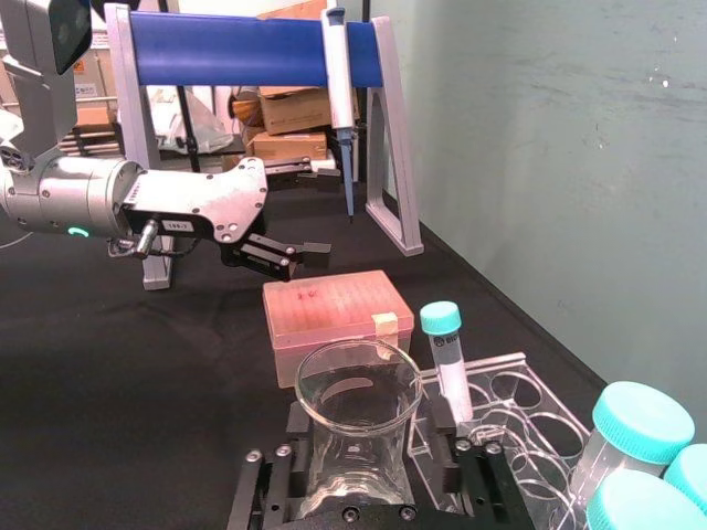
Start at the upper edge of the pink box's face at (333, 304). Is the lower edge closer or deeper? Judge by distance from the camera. Closer
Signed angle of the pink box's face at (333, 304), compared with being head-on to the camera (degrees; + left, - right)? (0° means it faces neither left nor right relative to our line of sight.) -1
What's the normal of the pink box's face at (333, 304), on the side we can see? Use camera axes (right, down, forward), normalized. [0.03, -0.85, -0.52]
